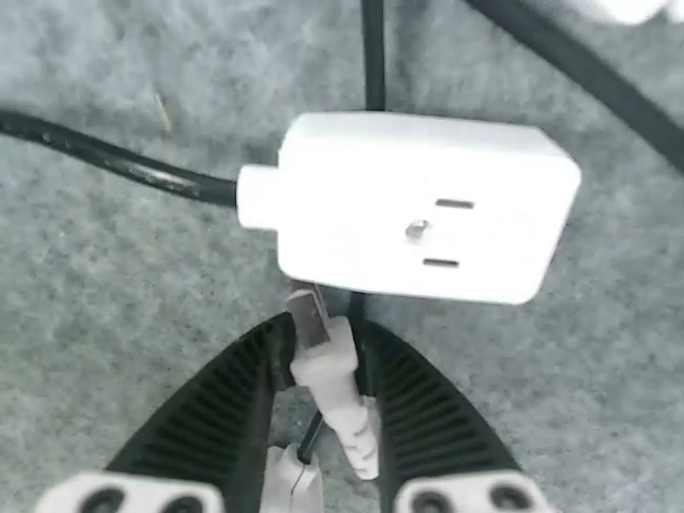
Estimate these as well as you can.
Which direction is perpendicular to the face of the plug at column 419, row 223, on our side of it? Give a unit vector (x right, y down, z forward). [-0.09, 0.46, -0.88]
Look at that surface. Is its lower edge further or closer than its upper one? Further.
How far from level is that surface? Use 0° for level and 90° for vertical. 2 degrees.
